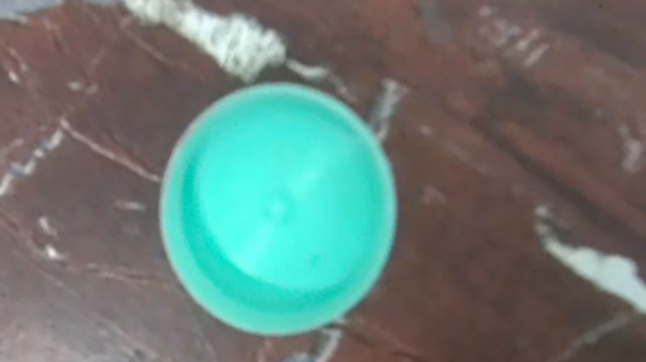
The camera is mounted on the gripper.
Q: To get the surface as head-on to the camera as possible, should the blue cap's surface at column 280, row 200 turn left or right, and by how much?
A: turn it 11° right
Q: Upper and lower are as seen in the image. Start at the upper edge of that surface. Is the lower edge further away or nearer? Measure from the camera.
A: further away
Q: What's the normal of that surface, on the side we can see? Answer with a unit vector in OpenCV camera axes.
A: [-0.13, 0.20, -0.97]
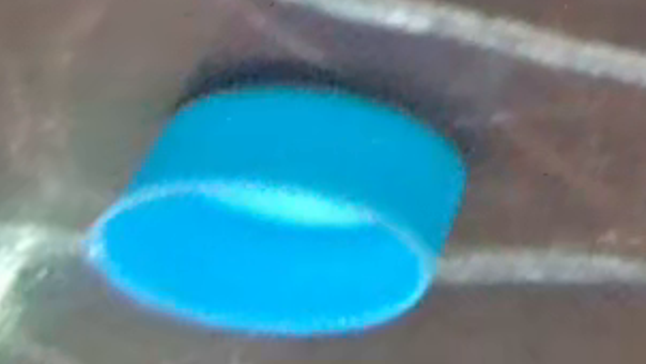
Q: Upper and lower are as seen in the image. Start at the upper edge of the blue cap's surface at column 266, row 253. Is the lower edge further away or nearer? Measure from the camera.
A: further away
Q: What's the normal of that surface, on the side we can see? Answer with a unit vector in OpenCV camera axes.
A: [-0.35, 0.83, -0.42]
